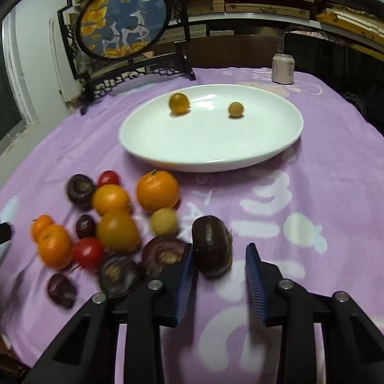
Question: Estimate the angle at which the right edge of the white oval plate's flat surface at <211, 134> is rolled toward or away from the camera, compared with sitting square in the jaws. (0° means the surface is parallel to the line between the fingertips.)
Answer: toward the camera by 3 deg

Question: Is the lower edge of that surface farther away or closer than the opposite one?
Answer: closer

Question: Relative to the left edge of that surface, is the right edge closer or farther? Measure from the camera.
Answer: closer

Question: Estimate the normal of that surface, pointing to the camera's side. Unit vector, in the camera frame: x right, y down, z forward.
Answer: x=-0.17, y=-0.66, z=-0.73

